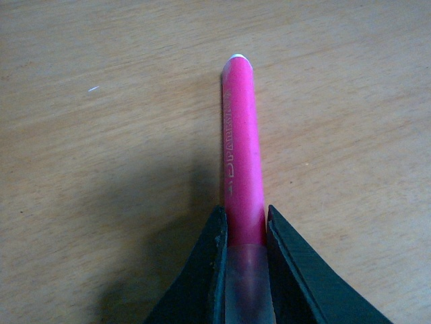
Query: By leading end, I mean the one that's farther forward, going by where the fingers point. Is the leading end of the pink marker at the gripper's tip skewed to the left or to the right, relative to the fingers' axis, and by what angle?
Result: 0 deg
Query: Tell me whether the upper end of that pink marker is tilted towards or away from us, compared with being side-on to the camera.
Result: away from us
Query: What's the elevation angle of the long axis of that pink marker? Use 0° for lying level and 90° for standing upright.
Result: 2 deg
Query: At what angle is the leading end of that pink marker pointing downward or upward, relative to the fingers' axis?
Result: upward by 29 deg
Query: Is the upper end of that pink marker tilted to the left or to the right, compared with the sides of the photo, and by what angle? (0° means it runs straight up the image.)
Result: to the left by 3 deg
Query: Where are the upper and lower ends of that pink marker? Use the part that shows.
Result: (236, 54) and (246, 245)
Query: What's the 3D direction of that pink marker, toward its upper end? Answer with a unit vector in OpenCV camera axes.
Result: [0.01, -0.85, 0.53]
